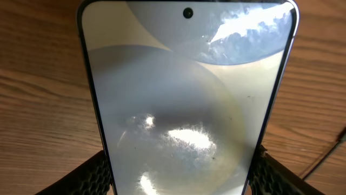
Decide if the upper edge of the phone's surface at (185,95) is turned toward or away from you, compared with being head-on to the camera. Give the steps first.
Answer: Normal (right, down, forward): x=0.00, y=0.42, z=-0.91
Result: Toward me.
